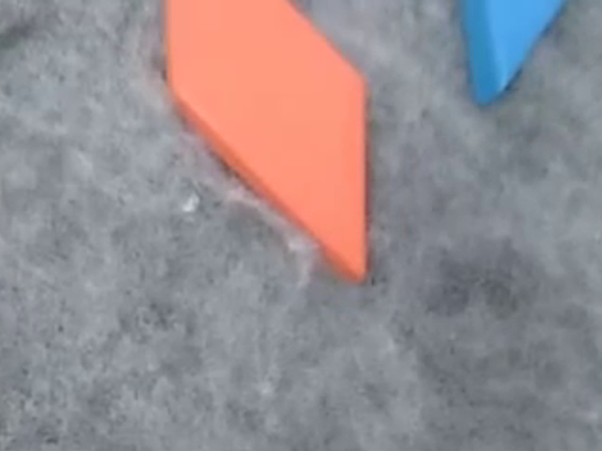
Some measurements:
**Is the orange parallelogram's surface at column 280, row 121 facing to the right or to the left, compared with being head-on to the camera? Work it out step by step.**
Normal (right, down, forward): (0.34, -0.18, -0.92)
Result: Right.

